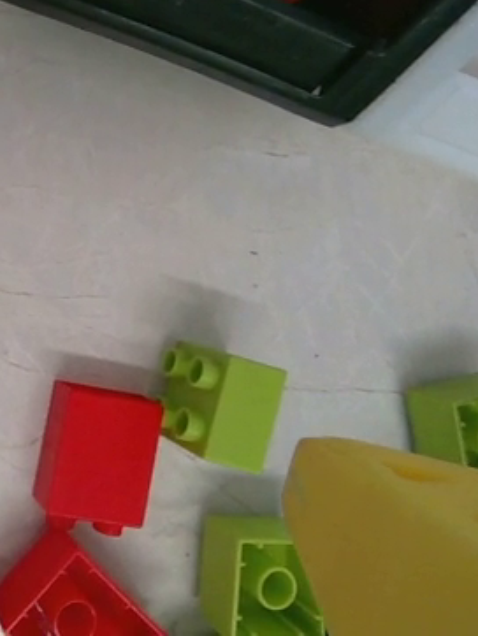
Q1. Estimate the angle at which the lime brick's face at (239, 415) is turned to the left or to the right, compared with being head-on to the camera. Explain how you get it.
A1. Normal (right, down, forward): [0.53, 0.11, -0.84]
Result: 32 degrees to the right.

